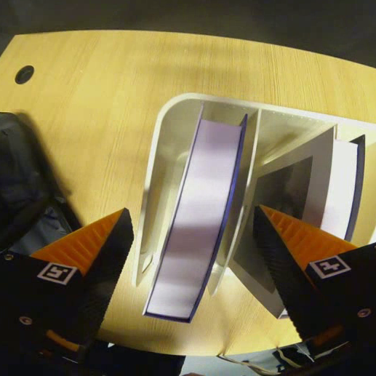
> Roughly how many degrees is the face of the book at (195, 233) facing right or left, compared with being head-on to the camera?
Left by 1°
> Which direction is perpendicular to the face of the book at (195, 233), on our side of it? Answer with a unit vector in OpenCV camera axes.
[-0.05, -0.01, -1.00]
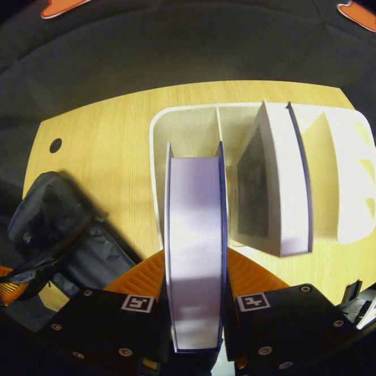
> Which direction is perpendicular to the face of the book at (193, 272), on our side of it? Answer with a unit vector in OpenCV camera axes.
[-0.02, -0.38, -0.92]
